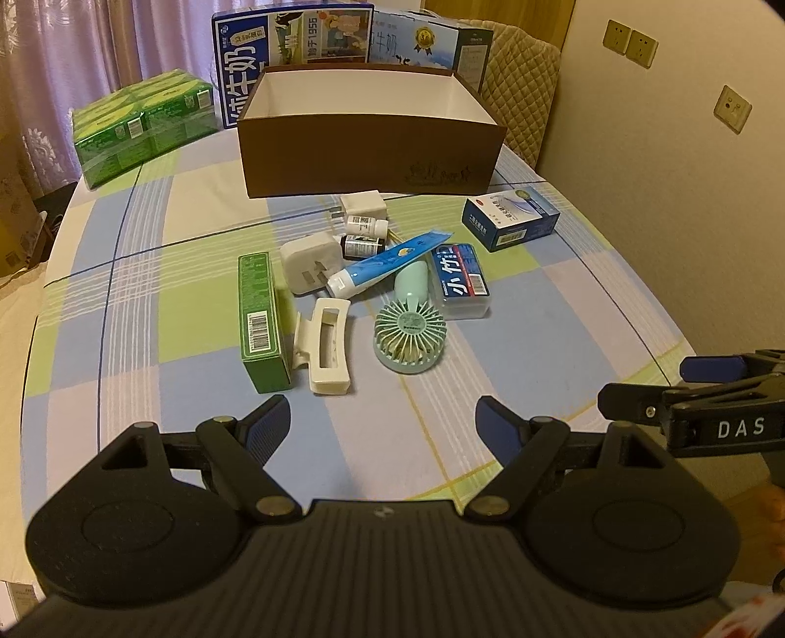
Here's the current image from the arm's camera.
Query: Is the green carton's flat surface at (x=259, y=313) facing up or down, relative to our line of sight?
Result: Up.
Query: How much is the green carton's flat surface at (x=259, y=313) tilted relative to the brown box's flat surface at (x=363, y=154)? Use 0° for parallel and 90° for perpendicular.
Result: 88°.
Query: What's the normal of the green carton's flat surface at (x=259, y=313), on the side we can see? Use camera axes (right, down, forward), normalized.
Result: [0.10, -0.59, -0.80]
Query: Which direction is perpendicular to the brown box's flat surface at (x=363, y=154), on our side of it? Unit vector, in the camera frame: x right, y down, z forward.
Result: [0.14, 0.82, -0.55]
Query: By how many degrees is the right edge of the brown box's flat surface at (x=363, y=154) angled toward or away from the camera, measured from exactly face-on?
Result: Away by 6°.
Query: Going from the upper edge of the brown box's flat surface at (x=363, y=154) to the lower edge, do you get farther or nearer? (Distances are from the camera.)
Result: Farther.
